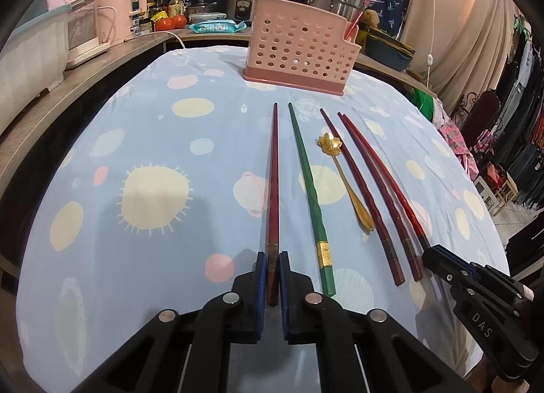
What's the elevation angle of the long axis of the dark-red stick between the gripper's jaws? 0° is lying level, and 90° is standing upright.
2 deg.
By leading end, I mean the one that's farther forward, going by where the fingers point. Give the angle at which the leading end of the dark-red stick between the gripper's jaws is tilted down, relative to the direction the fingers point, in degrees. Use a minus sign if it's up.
-37
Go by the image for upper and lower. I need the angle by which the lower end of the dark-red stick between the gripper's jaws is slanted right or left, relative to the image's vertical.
1 deg left.
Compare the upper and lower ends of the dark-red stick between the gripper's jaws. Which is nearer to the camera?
Lower.
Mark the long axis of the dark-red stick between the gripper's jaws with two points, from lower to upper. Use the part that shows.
(272, 305) and (275, 103)
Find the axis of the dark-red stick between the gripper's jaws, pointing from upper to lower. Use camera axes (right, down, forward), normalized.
(-0.02, 0.78, -0.63)
